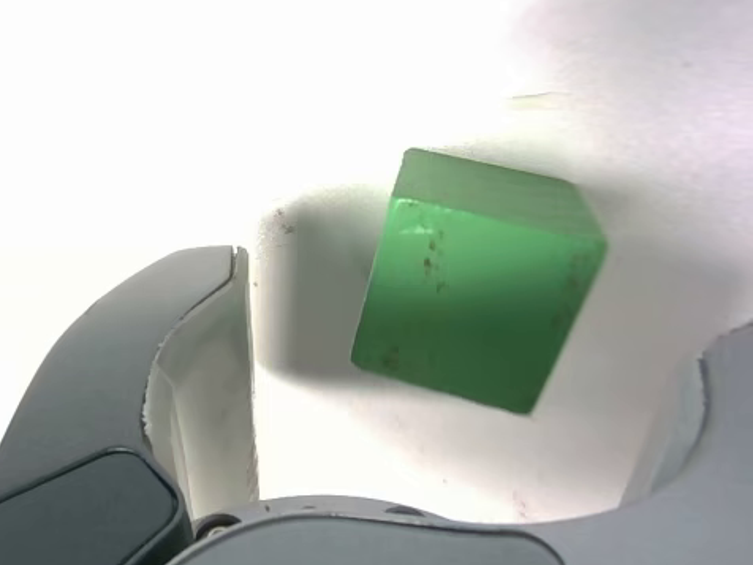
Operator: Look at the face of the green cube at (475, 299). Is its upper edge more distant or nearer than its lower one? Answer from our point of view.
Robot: nearer
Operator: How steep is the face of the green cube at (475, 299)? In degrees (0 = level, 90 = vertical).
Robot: 2 degrees
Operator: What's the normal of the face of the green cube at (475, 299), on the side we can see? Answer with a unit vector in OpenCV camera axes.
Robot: [-0.10, 0.38, -0.92]
